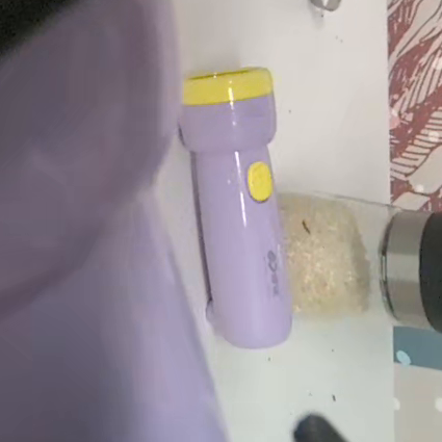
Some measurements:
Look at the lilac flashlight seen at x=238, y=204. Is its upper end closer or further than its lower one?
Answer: Closer
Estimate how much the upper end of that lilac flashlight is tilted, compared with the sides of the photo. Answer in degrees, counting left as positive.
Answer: 7
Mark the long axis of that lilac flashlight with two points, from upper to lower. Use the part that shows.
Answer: x=220, y=71 and x=256, y=348
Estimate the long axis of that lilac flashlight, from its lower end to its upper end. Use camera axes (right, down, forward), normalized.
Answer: x=-0.11, y=-0.95, z=-0.29
